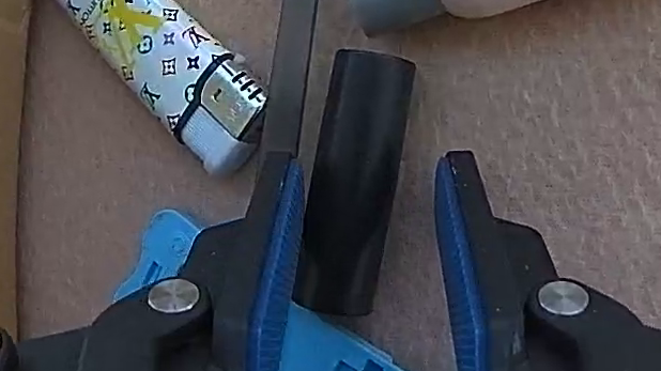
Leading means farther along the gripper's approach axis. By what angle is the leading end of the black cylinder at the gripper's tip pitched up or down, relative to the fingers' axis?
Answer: 67° up.
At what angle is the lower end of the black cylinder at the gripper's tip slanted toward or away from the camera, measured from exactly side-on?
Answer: 8° away from the camera.
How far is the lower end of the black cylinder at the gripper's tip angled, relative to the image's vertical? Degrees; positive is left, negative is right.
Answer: 10
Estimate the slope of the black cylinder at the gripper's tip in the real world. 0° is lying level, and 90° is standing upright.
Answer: 3°.
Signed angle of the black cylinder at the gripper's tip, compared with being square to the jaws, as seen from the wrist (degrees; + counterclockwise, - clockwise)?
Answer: -10
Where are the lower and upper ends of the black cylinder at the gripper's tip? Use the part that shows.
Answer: (x=329, y=316) and (x=374, y=51)
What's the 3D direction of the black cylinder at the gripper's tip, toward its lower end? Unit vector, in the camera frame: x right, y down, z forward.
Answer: x=-0.17, y=0.98, z=0.14
